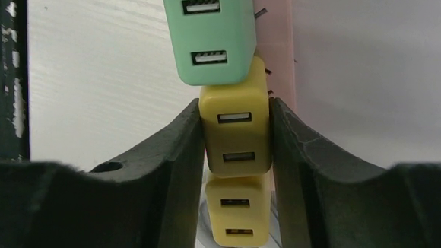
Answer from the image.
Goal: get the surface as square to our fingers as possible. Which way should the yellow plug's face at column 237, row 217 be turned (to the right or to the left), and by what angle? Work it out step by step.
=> Normal (right, down, forward): x=-0.09, y=0.53, z=-0.84
Fingers: x=0.03, y=-0.87, z=0.49
Result: turn it right by 2 degrees
